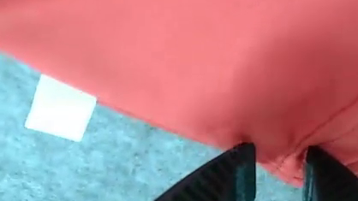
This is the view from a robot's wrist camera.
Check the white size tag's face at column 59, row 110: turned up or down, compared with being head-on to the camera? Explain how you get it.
Normal (right, down, forward): x=-0.32, y=0.62, z=-0.72
Result: down
